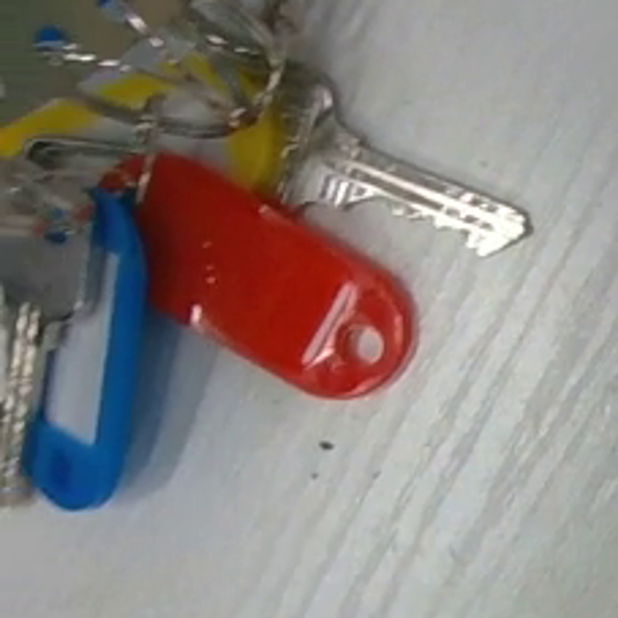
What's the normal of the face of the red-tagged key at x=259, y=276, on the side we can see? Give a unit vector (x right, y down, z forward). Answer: [-0.40, -0.02, -0.91]
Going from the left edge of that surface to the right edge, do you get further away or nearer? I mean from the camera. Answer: Nearer.
